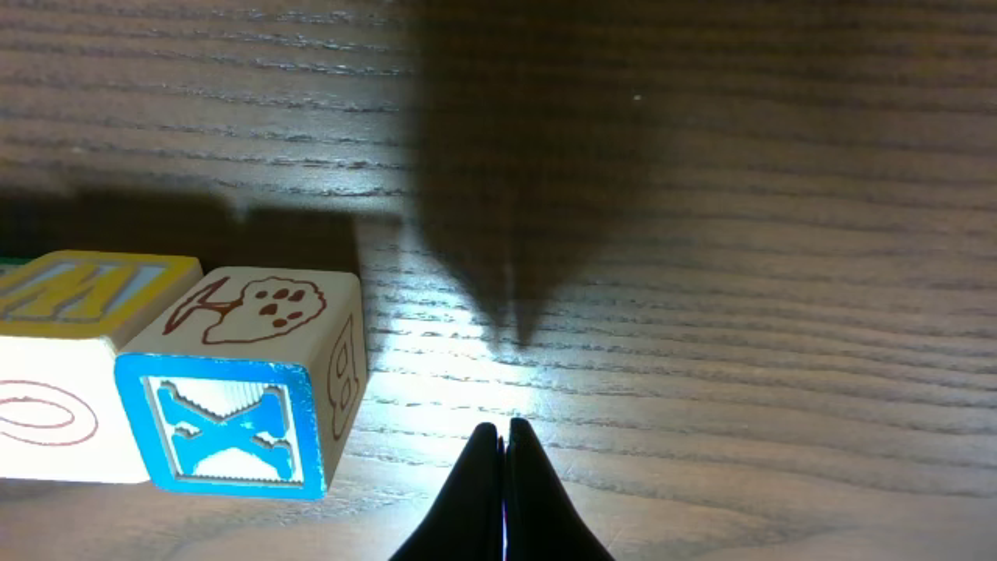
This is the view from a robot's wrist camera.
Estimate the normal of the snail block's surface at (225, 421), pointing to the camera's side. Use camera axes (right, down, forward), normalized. [0.02, 0.42, -0.91]
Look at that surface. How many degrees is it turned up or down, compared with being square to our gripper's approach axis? 0°
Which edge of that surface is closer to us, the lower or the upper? upper
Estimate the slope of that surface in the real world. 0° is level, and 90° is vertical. 2°
